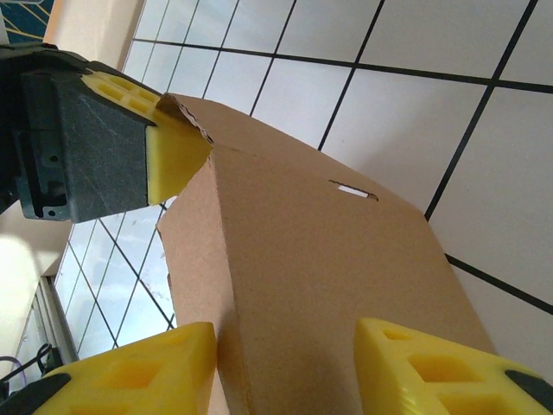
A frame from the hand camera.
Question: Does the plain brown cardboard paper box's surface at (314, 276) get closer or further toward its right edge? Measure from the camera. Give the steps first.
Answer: Normal (right, down, forward): [0.62, -0.49, -0.61]
Result: Further

